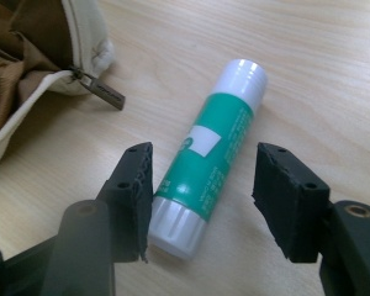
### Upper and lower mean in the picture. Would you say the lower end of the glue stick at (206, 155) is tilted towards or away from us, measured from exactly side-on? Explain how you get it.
Ends: lower (161, 249); upper (252, 61)
Axis, upper to lower (right, down, forward): x=-0.43, y=0.81, z=-0.40
Result: towards us

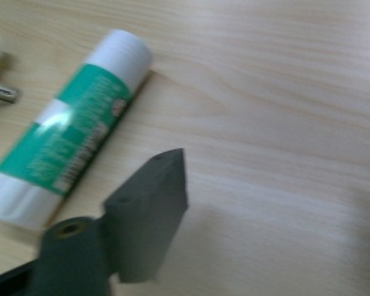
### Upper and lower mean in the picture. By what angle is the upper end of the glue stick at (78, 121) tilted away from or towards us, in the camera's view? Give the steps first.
Ends: upper (137, 37); lower (5, 221)
Axis, lower to upper (right, down, forward): x=0.39, y=-0.86, z=0.34
Result: 17° away from us

